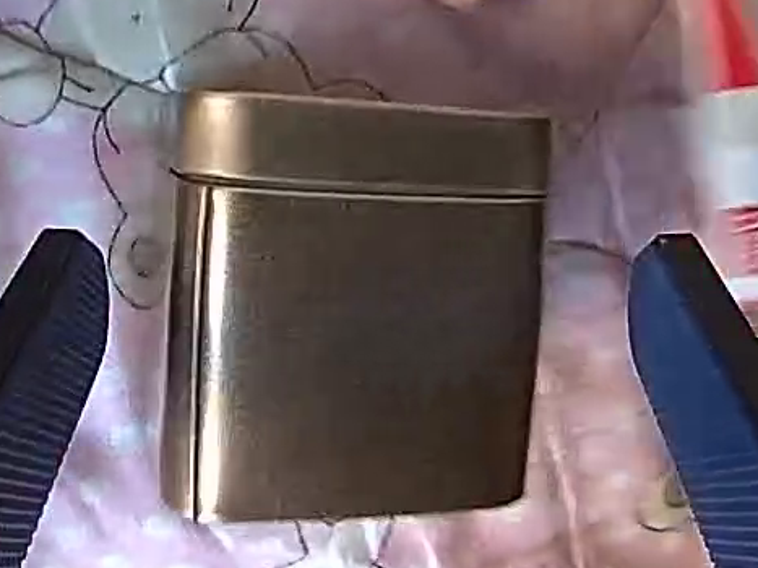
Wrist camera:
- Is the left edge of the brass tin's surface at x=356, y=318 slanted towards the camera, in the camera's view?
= Yes
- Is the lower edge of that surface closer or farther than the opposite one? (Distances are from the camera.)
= Farther
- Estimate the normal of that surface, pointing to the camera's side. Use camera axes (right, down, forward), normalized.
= x=0.26, y=0.21, z=-0.94
